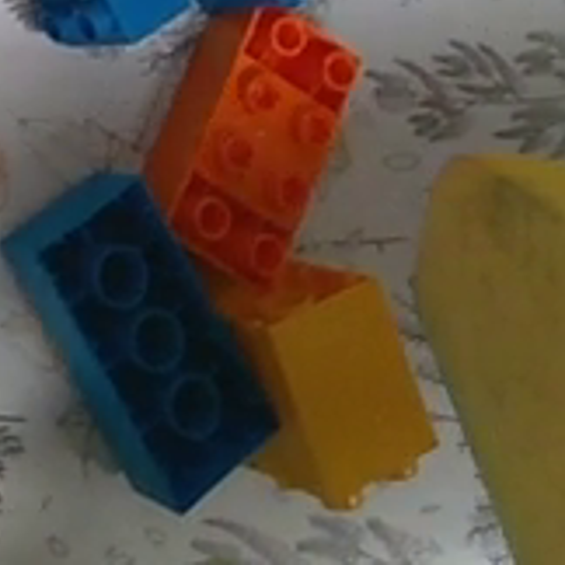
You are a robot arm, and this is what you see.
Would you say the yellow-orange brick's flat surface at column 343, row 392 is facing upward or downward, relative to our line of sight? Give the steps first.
Normal (right, down, forward): x=0.56, y=0.14, z=-0.81
Result: Downward.
